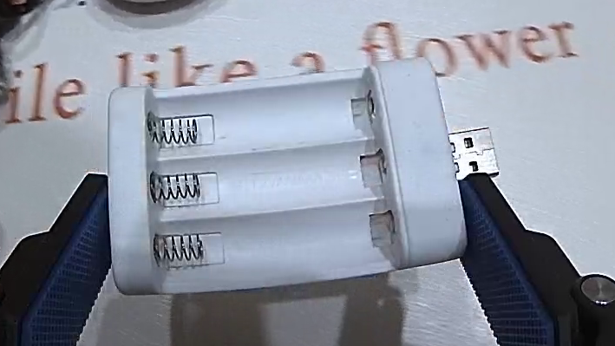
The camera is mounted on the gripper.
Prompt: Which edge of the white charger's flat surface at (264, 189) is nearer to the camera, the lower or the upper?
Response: lower

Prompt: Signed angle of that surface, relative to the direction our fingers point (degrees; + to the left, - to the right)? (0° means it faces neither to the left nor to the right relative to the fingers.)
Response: 1

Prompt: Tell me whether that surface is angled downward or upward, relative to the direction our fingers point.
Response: up

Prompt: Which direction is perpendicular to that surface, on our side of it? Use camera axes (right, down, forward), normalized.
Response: (0.03, -0.26, -0.96)

